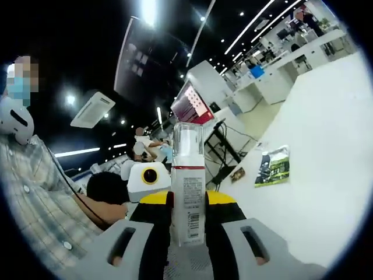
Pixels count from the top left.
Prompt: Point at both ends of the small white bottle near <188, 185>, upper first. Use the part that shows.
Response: <188, 122> and <187, 246>

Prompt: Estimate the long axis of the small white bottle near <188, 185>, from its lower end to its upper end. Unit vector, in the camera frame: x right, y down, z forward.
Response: (0.01, -0.98, 0.20)

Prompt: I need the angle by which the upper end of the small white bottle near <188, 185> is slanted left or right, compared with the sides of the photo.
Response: 0 degrees

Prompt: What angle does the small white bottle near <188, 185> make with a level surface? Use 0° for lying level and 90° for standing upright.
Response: 45 degrees

